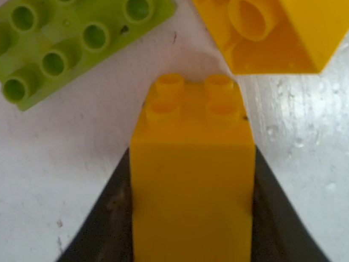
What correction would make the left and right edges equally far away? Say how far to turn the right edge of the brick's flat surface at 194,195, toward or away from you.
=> 0 deg
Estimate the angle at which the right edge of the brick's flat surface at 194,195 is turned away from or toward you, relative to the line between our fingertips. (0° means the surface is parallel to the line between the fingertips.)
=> 2 deg toward
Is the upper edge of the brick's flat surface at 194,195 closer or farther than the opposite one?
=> Closer
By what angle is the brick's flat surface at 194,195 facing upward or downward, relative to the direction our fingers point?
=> 21 deg up
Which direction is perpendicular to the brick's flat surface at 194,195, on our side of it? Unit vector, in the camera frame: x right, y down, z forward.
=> x=-0.06, y=0.48, z=-0.88
